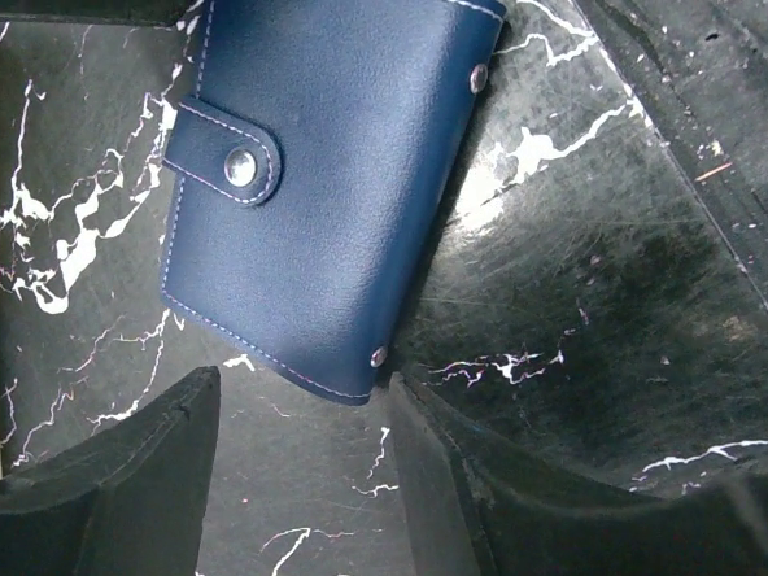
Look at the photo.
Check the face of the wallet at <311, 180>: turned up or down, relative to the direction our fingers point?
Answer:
Up
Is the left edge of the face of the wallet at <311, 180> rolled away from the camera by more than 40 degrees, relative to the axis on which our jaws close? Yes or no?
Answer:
No
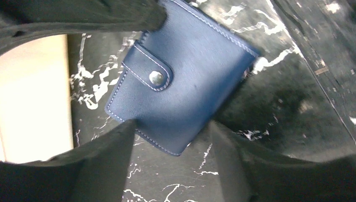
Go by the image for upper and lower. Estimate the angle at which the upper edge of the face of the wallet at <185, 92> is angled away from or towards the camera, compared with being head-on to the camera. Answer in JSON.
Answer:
{"direction": "towards", "degrees": 11}
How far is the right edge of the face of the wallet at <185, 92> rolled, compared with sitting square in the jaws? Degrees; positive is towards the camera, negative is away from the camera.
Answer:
12
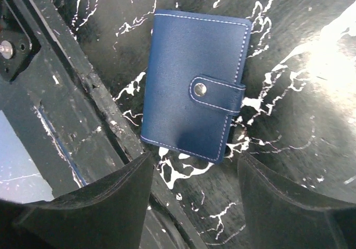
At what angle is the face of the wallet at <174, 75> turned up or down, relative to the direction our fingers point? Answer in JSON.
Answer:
{"direction": "up", "degrees": 40}
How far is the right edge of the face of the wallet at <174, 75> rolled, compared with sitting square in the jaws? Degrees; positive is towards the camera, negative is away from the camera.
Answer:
22
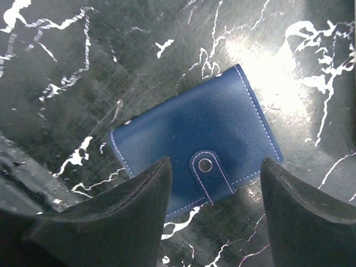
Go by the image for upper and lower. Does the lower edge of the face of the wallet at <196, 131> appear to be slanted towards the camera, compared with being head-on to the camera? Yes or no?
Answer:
No
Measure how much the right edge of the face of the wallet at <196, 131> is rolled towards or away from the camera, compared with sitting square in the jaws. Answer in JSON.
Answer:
{"direction": "none", "degrees": 0}
